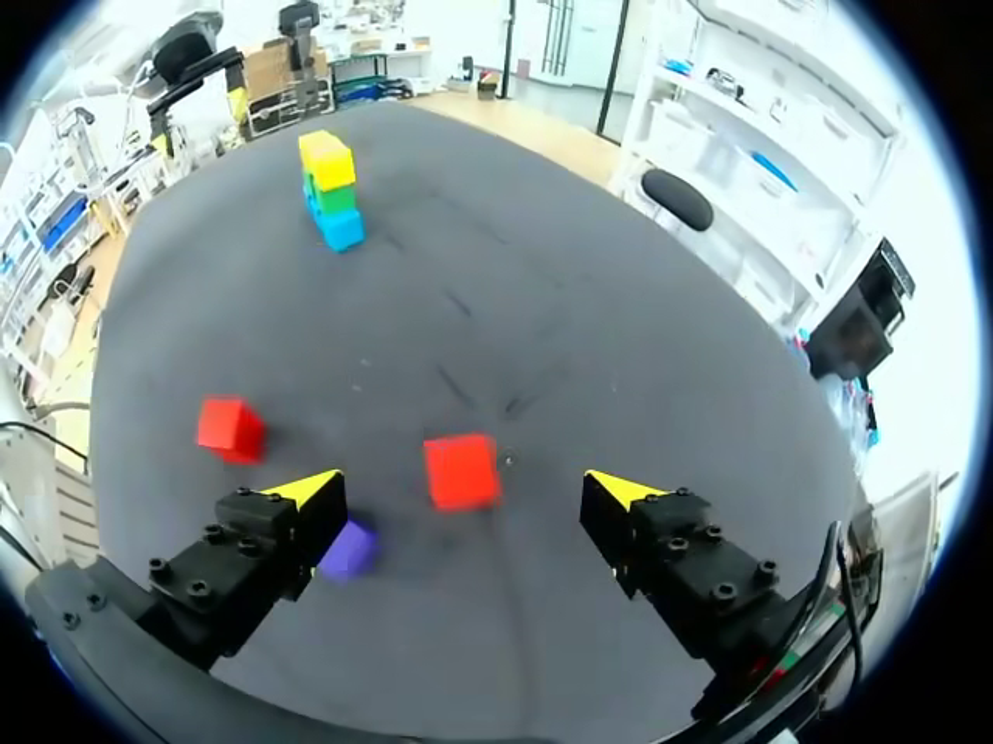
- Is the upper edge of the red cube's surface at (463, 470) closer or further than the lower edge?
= further
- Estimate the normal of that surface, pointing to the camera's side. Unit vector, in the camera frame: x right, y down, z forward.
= x=0.14, y=-0.50, z=-0.85
